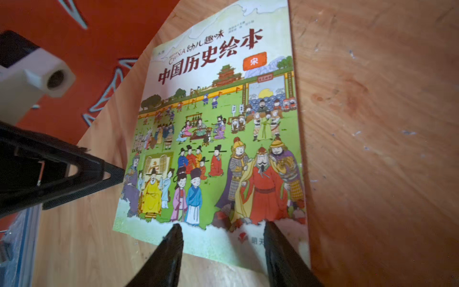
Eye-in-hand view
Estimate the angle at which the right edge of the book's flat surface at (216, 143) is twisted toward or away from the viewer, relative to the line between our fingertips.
30 degrees toward
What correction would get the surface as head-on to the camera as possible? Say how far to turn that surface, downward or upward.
turn it 19 degrees down
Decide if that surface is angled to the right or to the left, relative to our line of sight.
left
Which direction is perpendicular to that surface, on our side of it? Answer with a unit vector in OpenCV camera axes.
[-0.46, -0.28, -0.84]
